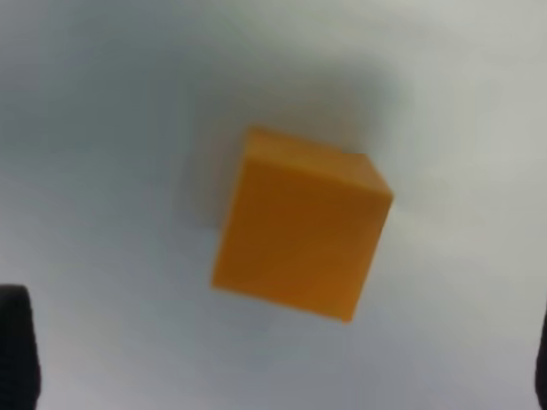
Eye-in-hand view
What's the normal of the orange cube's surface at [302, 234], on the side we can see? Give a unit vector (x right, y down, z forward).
(-0.01, 0.34, -0.94)
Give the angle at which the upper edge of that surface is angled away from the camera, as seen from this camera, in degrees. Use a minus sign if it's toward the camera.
-22
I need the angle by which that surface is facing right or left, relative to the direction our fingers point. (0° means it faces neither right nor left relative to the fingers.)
Left by 1 deg
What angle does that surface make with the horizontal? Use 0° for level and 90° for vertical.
4 deg
